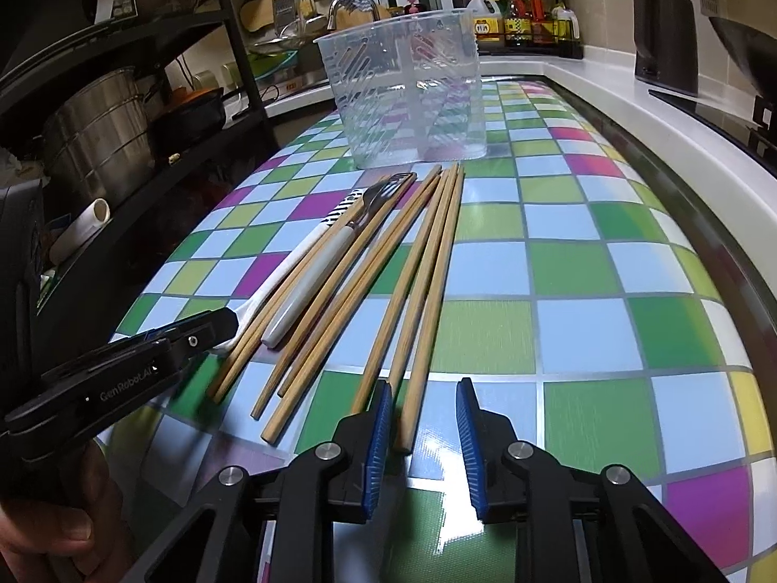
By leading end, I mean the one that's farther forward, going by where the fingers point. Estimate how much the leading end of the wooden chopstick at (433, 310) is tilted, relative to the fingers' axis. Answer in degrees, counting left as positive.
-12

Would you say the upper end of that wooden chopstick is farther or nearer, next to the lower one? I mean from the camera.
Farther.

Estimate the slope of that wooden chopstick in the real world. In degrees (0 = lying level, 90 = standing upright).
0 deg.

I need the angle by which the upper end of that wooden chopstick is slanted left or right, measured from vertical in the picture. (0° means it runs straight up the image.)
12 deg right.

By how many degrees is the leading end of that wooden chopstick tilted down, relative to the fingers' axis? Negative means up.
-35

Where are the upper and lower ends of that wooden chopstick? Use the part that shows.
(462, 167) and (402, 453)

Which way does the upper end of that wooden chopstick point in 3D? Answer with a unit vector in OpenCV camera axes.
(0.25, -0.71, 0.66)

